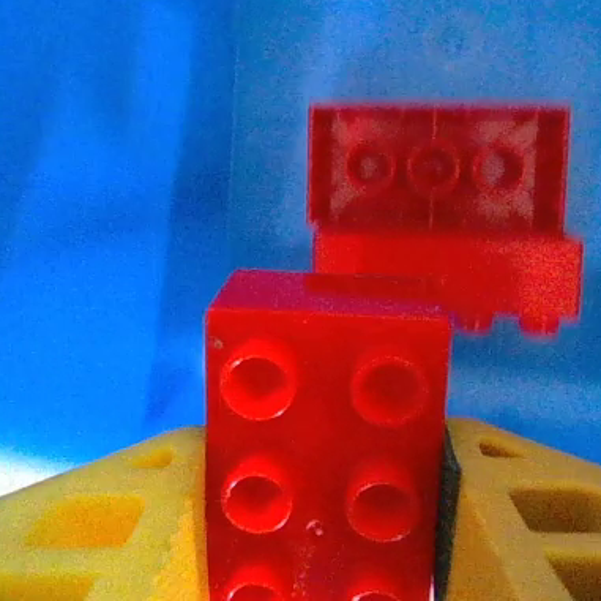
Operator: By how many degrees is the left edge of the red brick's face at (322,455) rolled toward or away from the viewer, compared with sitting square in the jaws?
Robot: 1° away
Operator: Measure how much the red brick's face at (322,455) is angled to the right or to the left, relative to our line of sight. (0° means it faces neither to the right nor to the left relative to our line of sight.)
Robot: 1° left
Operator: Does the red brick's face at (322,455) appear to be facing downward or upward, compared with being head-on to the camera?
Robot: down
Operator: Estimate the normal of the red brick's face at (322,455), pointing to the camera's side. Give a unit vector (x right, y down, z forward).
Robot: x=-0.05, y=0.20, z=-0.98
